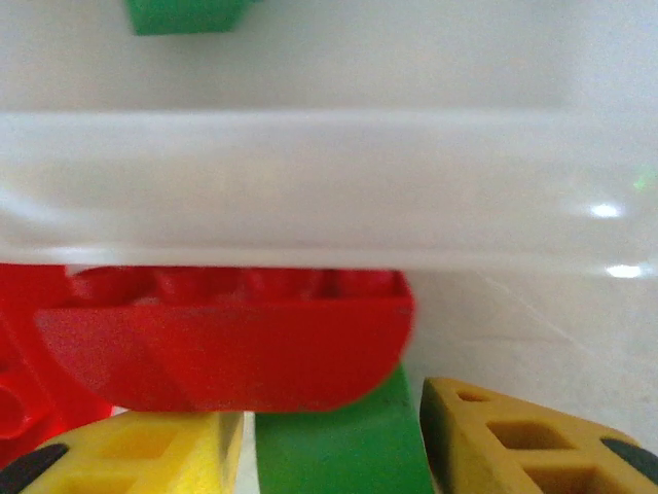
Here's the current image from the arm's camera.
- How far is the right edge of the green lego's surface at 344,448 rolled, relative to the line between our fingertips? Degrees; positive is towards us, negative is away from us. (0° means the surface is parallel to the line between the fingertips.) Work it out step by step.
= Normal (right, down, forward): [-0.08, -0.51, -0.85]
Line between the fingertips: [1.00, -0.01, 0.00]
Result: 4
